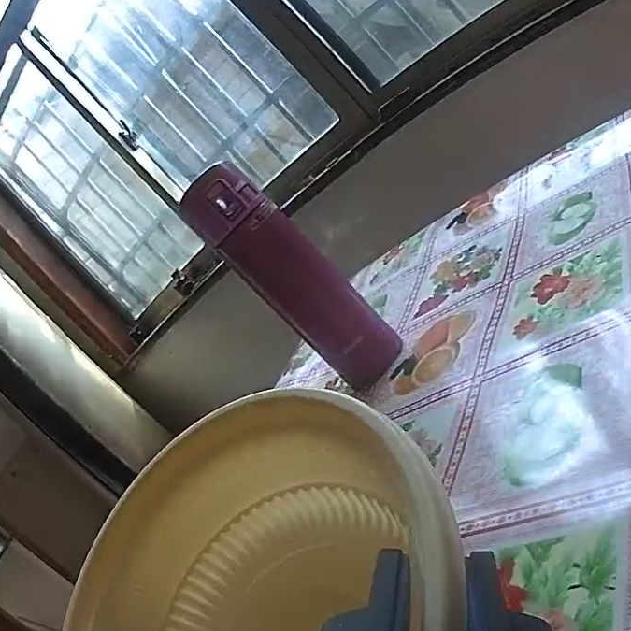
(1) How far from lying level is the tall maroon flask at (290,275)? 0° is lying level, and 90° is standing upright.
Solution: 90 deg
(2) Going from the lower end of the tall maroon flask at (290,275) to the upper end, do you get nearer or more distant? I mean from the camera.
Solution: nearer
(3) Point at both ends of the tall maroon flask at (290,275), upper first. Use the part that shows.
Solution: (196,178) and (384,372)
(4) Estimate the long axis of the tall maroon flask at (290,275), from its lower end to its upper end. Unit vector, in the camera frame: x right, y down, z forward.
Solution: [-0.68, -0.70, -0.21]
